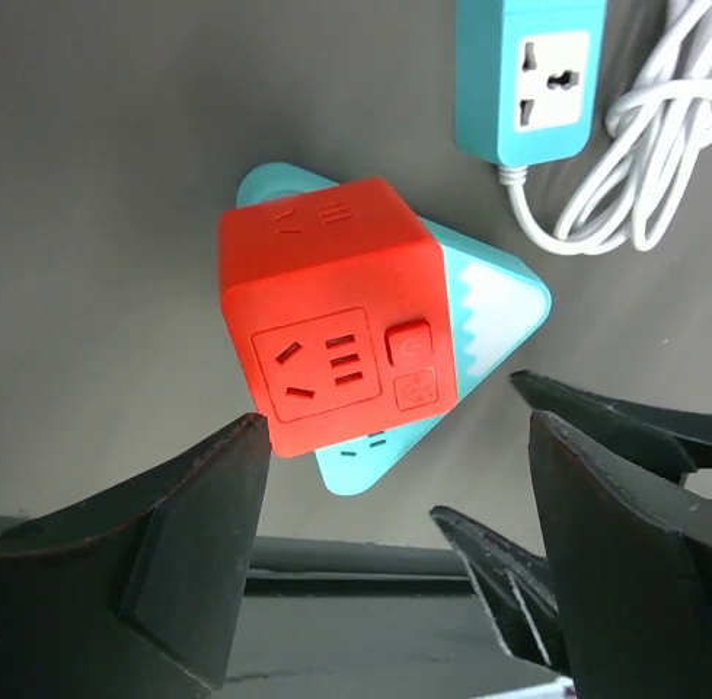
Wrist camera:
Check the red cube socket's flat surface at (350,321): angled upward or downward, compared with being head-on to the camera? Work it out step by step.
Normal (right, down, forward): (0.19, 0.50, -0.85)
Result: Downward.

